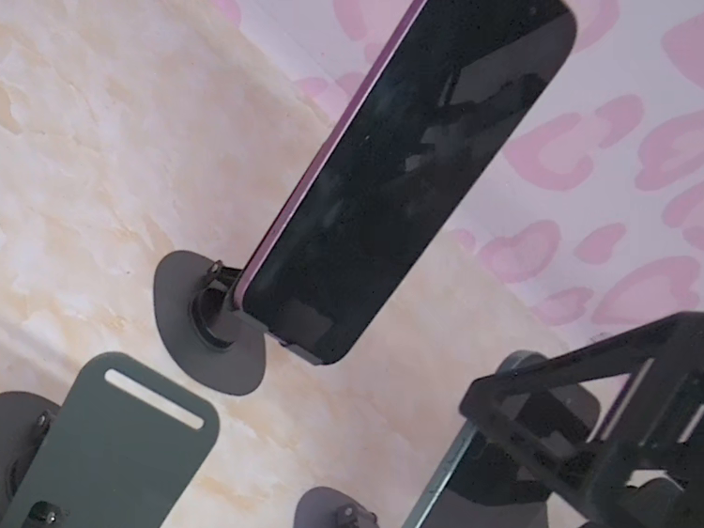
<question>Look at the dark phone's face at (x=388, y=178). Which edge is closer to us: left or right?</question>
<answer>the left edge</answer>
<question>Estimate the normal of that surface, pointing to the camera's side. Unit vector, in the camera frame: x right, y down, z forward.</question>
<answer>[0.50, 0.29, -0.82]</answer>
